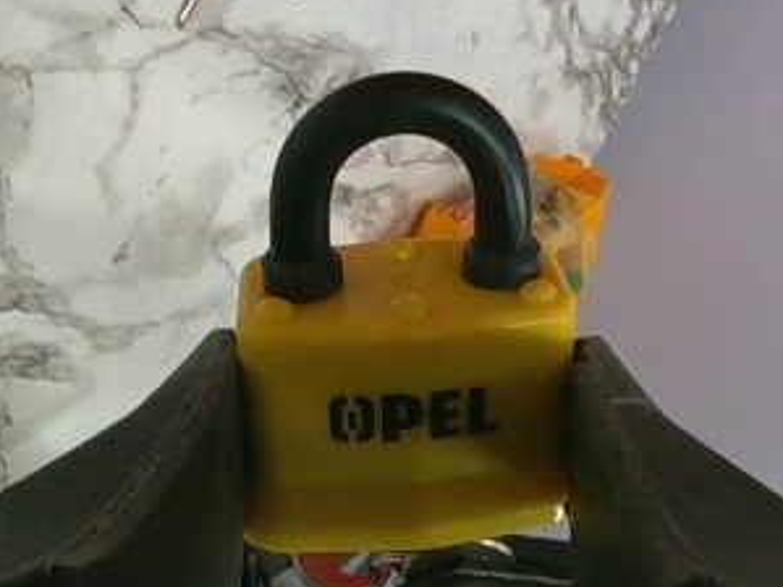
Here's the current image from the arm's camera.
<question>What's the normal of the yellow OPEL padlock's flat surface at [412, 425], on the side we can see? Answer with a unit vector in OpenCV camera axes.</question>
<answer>(0.07, 0.43, -0.90)</answer>
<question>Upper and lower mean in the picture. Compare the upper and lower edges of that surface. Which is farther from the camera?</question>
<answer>Lower</answer>
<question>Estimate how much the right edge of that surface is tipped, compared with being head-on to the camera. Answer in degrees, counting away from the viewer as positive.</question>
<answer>6</answer>
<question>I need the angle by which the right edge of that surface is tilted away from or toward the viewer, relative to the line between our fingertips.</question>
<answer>Away by 7 degrees</answer>
